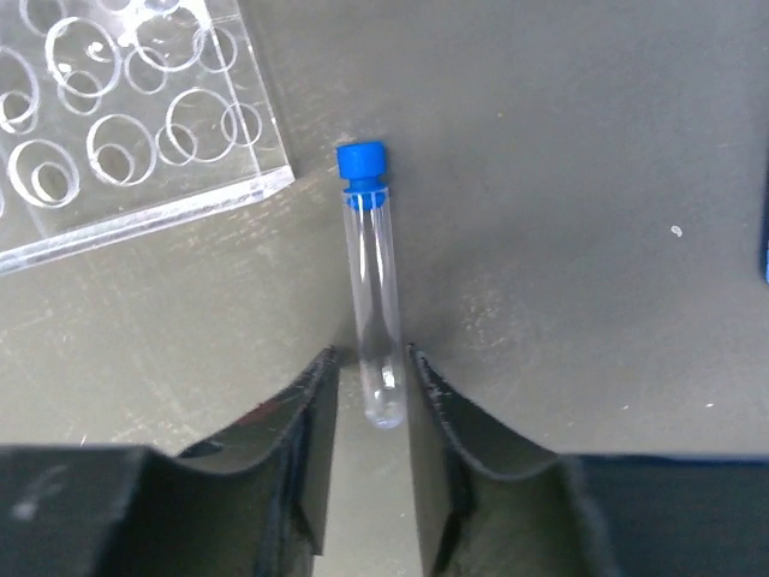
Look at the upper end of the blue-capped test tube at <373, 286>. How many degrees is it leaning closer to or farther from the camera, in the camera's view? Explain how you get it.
Ends: upper <361, 143>; lower <385, 428>
Axis, lower to upper (right, down, forward): x=-0.07, y=-0.93, z=-0.35
Result: 22° closer.
